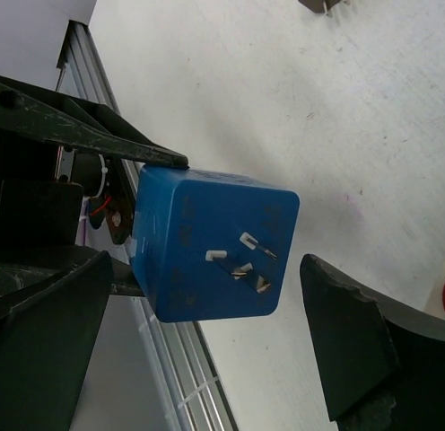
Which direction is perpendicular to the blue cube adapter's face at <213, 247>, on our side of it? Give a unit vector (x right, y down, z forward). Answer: [0.37, 0.21, -0.90]
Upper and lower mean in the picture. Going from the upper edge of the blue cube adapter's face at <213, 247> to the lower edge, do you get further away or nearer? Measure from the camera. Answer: further away
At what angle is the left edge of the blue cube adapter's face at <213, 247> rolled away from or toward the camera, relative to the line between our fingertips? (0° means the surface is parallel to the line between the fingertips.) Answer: 22° toward the camera
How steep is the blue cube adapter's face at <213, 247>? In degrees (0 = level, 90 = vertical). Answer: 72°
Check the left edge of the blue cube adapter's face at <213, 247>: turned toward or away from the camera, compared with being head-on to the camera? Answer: toward the camera
